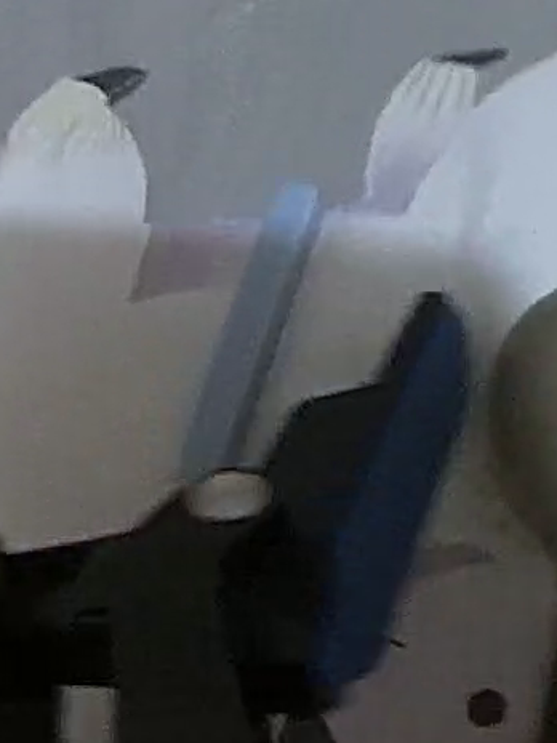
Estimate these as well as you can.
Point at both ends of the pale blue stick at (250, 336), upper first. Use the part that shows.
(307, 184) and (199, 489)

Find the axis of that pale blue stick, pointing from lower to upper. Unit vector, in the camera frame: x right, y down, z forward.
(0.34, -0.93, 0.17)

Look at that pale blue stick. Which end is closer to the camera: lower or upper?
lower

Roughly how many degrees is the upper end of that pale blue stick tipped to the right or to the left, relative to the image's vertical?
right by 20°

